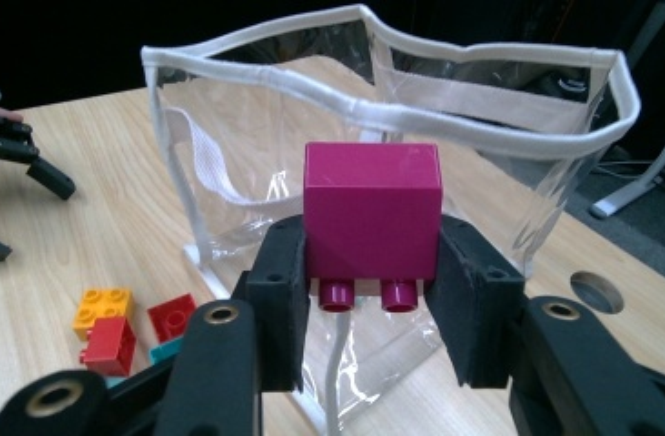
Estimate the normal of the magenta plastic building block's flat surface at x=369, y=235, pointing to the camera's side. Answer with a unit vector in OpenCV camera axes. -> (-0.02, 0.21, -0.98)
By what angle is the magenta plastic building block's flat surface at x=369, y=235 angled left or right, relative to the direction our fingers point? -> Left by 1°.
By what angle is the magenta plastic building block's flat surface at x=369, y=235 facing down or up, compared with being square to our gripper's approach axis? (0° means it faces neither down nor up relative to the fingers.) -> Up by 6°.
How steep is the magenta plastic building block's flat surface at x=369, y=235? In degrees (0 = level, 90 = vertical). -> 59°.
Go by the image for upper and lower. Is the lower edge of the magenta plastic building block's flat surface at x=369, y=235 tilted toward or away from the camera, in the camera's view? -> Away from the camera.
